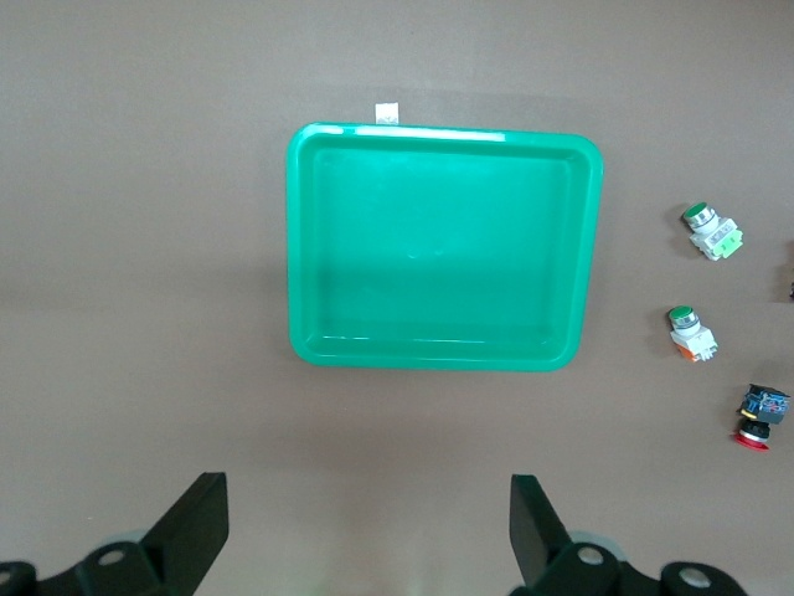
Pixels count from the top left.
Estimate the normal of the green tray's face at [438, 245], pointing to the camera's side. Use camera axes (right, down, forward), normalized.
[0.03, 0.23, -0.97]
